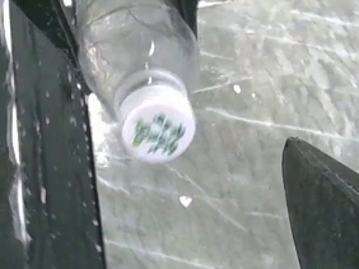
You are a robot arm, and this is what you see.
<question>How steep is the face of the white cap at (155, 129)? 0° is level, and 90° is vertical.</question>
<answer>42 deg</answer>
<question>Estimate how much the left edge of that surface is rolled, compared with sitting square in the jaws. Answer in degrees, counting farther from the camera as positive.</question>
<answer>-9</answer>
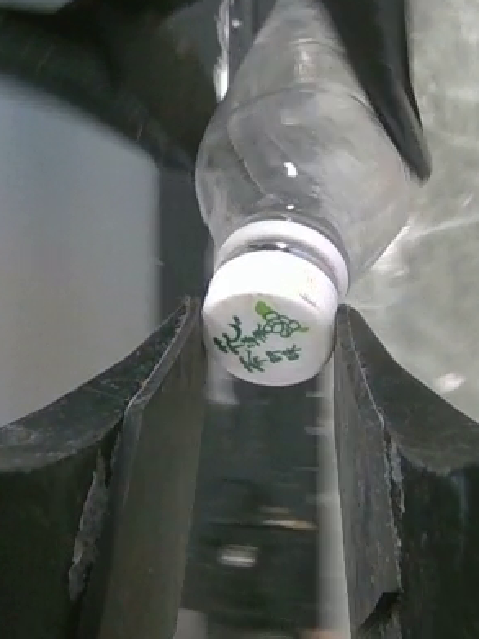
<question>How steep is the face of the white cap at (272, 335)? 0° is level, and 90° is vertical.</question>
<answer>48 deg</answer>
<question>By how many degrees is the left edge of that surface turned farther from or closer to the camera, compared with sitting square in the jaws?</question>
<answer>3 deg farther from the camera</answer>
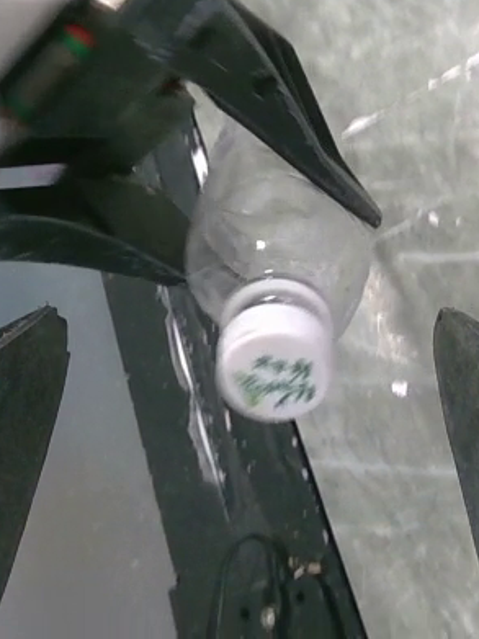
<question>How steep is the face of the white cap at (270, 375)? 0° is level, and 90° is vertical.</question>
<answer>43 deg</answer>
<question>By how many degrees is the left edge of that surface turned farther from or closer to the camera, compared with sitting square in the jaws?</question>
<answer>2 deg farther from the camera</answer>
